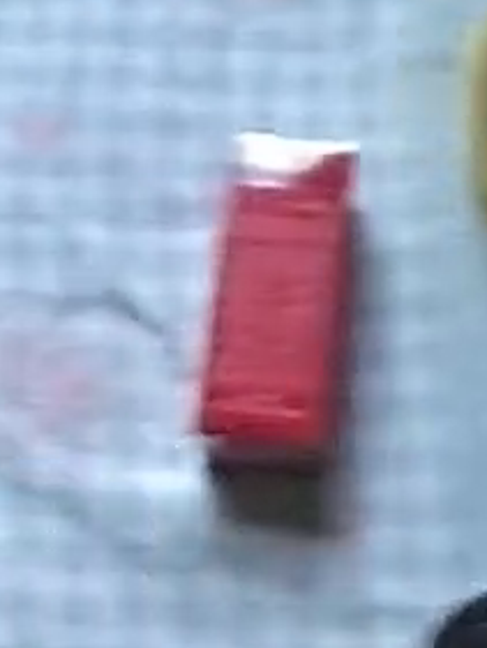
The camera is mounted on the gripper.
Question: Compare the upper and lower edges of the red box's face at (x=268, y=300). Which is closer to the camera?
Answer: Lower.

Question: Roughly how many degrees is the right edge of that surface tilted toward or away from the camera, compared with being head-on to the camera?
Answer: Toward by 3°.

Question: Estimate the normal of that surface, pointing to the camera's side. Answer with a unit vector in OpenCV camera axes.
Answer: x=-0.06, y=-0.34, z=-0.94

